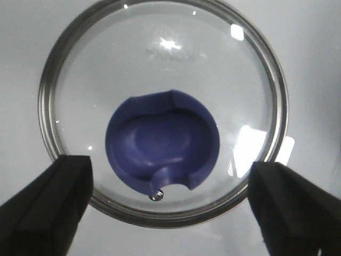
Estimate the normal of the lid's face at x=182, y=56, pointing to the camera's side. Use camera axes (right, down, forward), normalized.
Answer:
(-0.01, 0.29, -0.96)
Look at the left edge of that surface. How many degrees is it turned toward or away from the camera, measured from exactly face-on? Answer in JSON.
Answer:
{"direction": "toward", "degrees": 2}
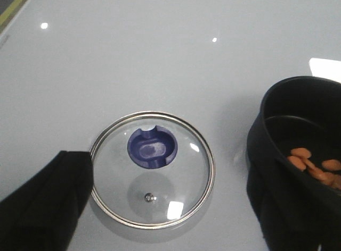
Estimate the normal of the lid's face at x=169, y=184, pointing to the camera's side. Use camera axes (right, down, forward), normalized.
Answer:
(0.07, -0.55, -0.83)
